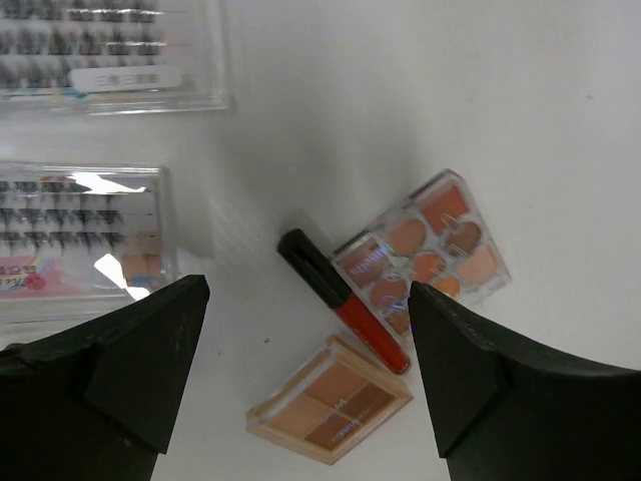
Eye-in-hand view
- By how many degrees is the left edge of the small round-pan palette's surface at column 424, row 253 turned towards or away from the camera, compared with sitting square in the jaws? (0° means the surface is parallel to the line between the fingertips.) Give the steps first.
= Normal (right, down, forward): [0.26, 0.43, -0.86]
Line between the fingertips: [1.00, 0.01, -0.01]
Result: towards by 15 degrees
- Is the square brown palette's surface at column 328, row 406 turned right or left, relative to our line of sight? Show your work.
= Normal (right, down, forward): [0.22, 0.44, -0.87]
Result: right
